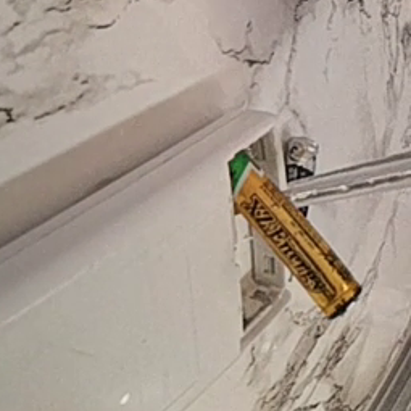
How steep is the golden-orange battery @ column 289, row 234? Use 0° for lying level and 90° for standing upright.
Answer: 45 deg
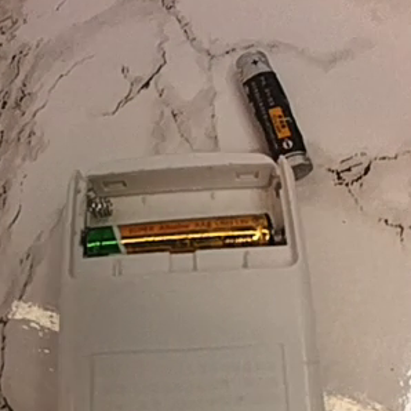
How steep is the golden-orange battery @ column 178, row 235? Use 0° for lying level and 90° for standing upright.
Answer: 4 deg
